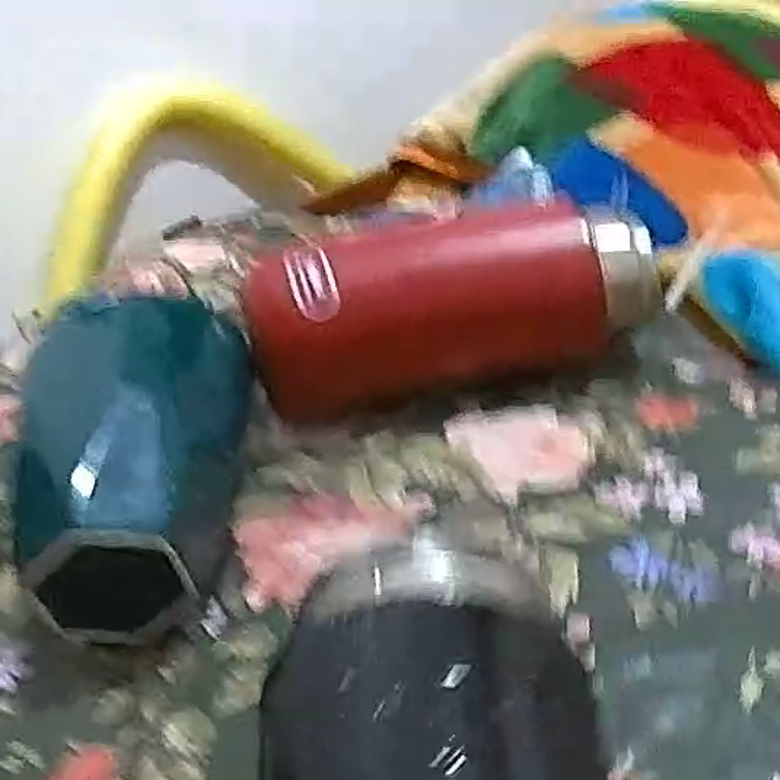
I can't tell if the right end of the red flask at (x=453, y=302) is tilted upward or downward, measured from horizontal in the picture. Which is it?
up
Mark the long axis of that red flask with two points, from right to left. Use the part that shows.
(x=659, y=277) and (x=251, y=350)
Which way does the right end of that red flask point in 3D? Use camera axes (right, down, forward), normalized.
(0.97, -0.23, 0.05)
